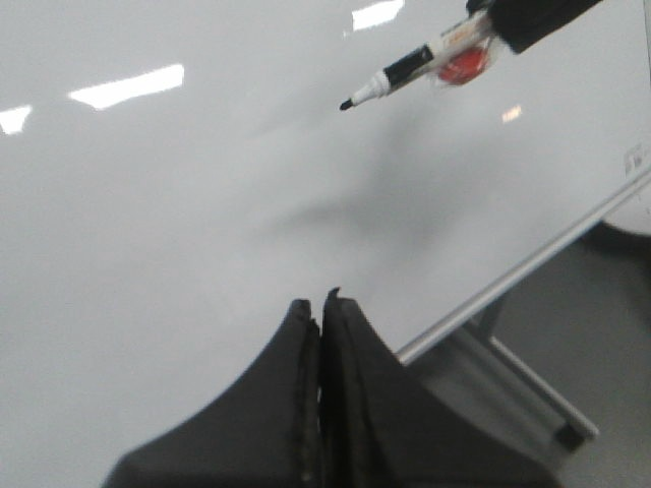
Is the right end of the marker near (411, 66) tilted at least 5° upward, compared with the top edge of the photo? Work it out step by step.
Ends: right (490, 21); left (339, 108)
Result: Yes.
